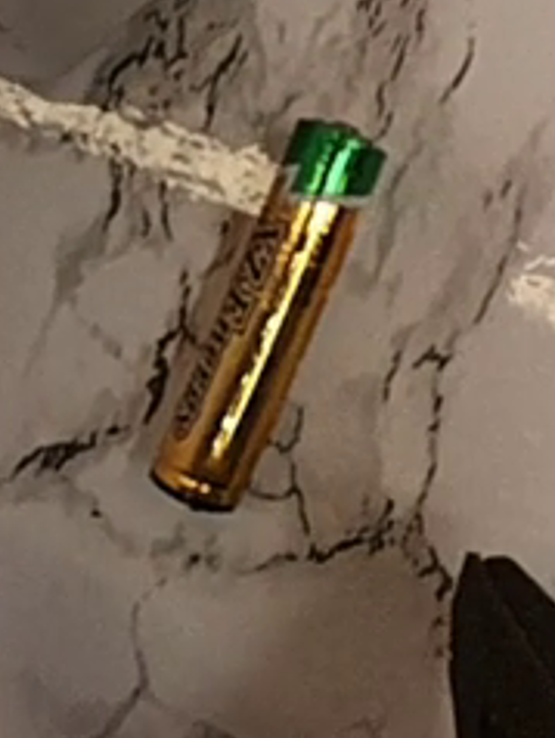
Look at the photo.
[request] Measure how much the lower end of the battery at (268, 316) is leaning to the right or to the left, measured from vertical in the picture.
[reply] Left by 23°.
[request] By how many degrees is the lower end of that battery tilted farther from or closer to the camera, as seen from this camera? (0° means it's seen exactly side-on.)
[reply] Farther by 9°.
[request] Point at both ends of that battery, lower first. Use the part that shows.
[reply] (185, 504) and (346, 126)
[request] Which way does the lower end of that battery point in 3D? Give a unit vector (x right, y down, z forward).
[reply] (-0.39, 0.90, 0.20)
